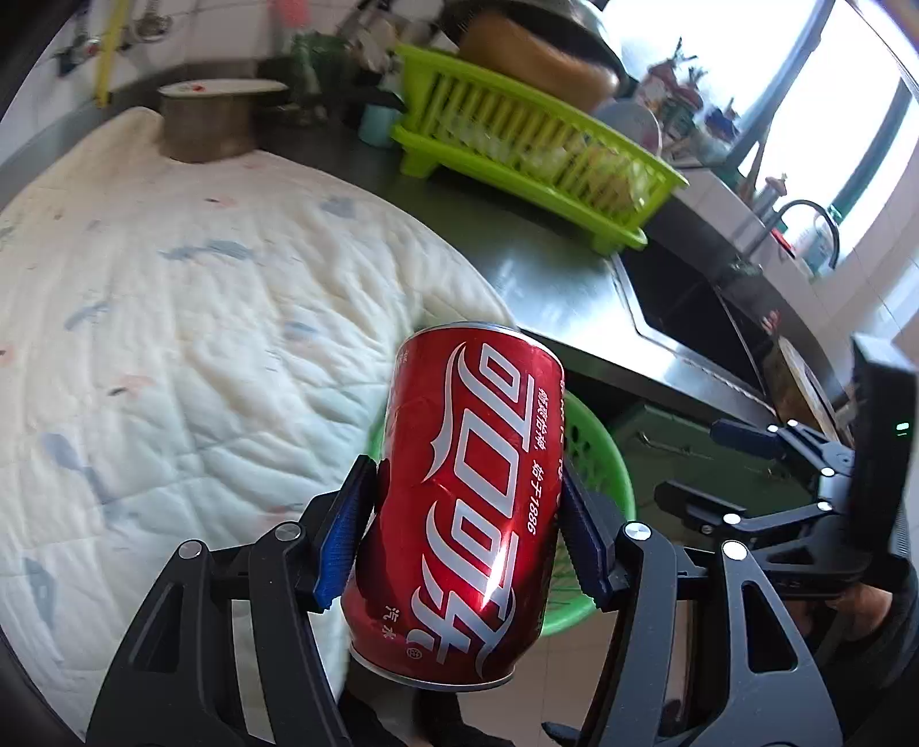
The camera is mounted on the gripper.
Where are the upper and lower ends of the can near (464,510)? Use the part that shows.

(496,325) and (428,689)

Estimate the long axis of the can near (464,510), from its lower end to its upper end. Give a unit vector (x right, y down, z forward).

x=0.18, y=-0.88, z=0.45

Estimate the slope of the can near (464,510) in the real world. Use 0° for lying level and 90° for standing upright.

13°

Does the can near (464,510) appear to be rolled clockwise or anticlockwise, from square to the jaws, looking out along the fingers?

Clockwise

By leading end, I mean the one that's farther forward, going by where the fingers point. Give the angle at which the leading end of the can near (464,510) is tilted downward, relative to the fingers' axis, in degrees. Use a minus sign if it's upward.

-47

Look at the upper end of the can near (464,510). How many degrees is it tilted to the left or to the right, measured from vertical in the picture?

Right by 11°

